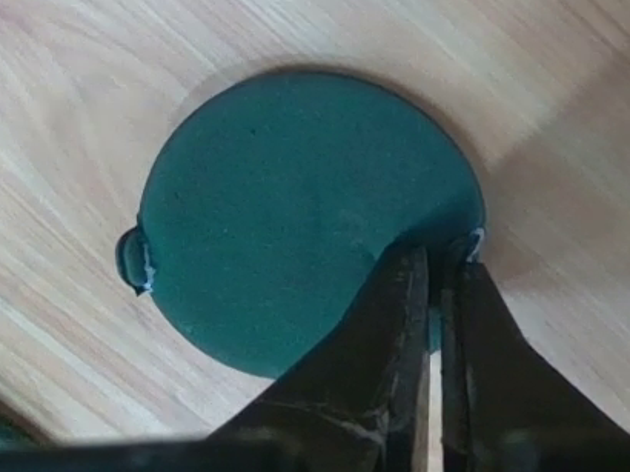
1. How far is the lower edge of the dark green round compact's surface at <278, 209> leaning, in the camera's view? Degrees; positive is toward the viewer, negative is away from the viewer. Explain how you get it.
Normal (right, down, forward): [-0.25, 0.40, -0.88]
Result: -23
